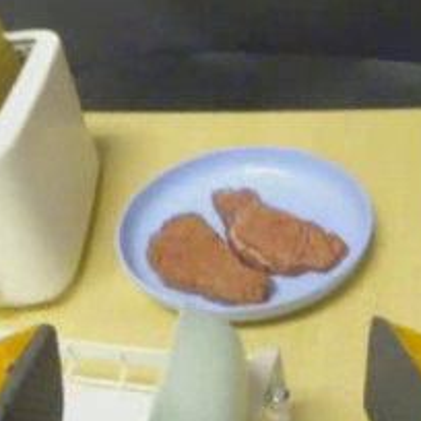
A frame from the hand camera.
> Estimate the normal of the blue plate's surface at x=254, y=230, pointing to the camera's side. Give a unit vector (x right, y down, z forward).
(-0.17, -0.77, -0.62)
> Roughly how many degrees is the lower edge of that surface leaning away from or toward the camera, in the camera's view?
toward by 49°
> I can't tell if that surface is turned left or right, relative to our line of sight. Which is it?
left
